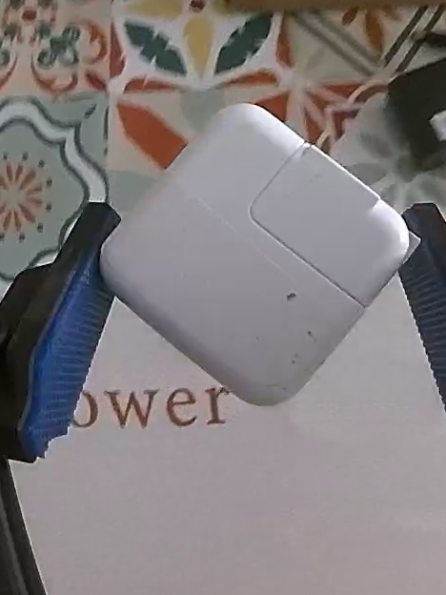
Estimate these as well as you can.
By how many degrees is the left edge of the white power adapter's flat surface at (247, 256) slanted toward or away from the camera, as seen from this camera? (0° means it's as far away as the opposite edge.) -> Away by 1 degree.
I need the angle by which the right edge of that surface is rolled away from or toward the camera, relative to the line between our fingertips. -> Toward by 1 degree.
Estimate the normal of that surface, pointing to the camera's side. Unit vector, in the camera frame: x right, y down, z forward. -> x=-0.06, y=0.09, z=-0.99
